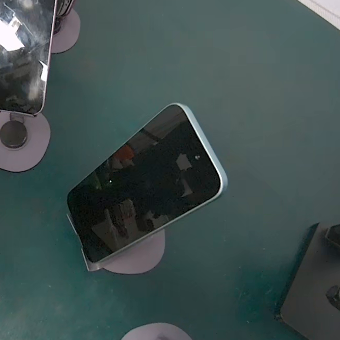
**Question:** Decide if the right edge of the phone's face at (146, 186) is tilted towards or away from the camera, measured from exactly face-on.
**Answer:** towards

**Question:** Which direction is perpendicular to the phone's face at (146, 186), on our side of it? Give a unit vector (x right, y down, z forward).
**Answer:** x=-0.54, y=0.02, z=-0.84

